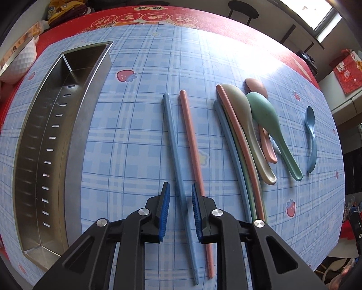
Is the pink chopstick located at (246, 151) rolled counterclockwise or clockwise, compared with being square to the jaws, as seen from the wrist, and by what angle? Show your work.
Ends: upper (218, 84); lower (262, 221)
Axis, lower to upper (right, down, forward): (-0.29, -0.94, 0.19)
Fingers: (-0.02, -0.23, 0.97)
Result: Counterclockwise by 19 deg.
